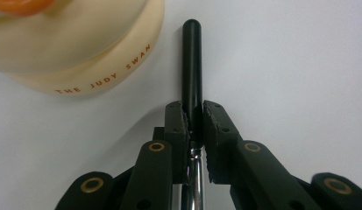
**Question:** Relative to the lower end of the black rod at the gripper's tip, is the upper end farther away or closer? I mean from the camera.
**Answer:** farther away

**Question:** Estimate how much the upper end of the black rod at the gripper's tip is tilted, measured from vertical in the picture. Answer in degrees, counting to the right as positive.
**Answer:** -2

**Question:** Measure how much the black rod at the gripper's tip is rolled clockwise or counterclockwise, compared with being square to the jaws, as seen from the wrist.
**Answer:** CCW by 2°

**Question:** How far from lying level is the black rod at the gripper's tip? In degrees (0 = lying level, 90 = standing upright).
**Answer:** 1°

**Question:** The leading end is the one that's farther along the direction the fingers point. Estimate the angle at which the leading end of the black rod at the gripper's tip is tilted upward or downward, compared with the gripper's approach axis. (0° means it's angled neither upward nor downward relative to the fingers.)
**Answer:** up by 63°

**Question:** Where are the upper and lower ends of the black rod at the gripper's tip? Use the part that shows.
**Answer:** (189, 19) and (194, 146)

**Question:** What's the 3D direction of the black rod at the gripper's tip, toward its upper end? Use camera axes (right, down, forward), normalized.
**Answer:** (-0.03, -0.99, 0.17)

